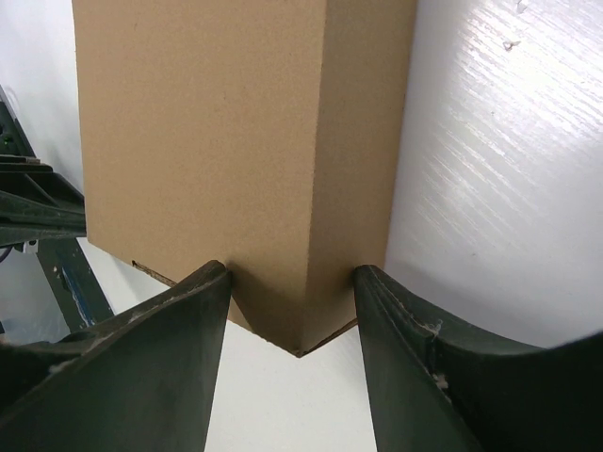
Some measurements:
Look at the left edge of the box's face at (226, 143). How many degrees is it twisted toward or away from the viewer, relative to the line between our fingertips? 38 degrees away
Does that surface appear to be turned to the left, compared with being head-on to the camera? Yes
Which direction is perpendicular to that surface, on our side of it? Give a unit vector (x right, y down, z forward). x=-0.61, y=0.14, z=-0.78
